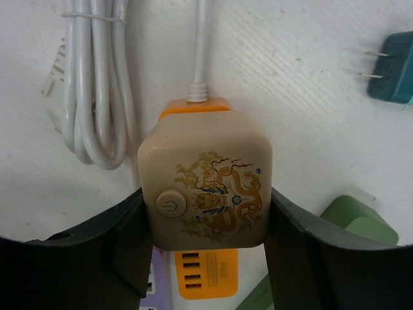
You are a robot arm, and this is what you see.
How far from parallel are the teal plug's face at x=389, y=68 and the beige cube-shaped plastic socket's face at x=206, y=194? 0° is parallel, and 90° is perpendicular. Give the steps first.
Normal (right, down, forward): (-0.99, -0.08, -0.10)
Other normal: (0.00, 0.30, -0.95)
Result: 86°.
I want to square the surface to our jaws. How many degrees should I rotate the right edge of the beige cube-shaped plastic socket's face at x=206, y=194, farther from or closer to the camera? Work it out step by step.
Normal (right, down, forward): (0.00, 0.30, -0.95)
Line between the fingertips: (1.00, 0.00, -0.02)
Result: Turn it closer to the camera by 1°.
